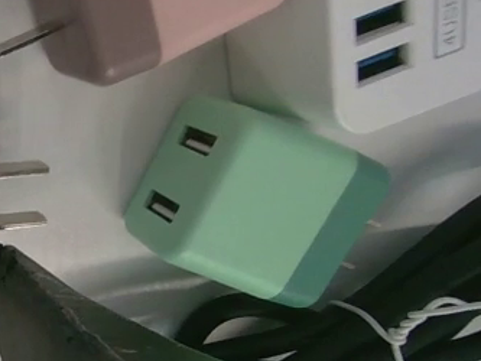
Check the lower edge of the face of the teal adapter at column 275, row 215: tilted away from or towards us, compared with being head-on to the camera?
away
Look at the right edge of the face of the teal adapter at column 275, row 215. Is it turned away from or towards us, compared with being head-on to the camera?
away
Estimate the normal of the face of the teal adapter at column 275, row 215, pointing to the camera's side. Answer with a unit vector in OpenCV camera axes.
x=0.55, y=0.33, z=-0.77
